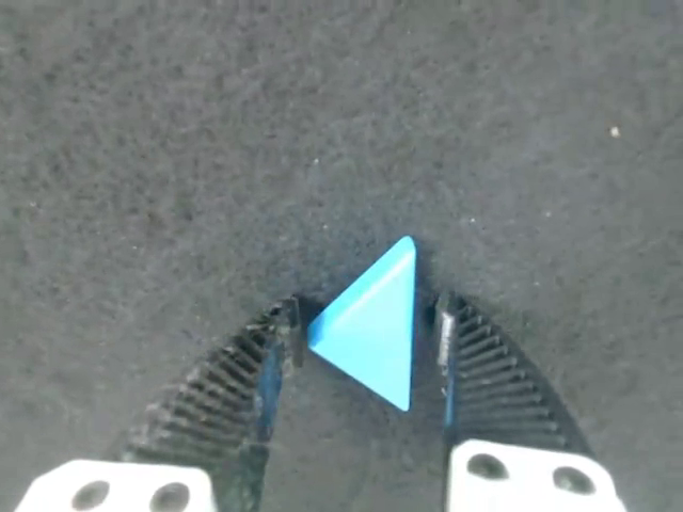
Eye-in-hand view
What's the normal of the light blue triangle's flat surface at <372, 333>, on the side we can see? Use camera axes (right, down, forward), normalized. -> [-0.04, 0.45, -0.89]
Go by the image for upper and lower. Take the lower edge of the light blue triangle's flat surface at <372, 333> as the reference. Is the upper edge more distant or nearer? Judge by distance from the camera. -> nearer
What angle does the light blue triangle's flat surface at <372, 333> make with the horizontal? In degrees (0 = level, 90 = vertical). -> 3 degrees
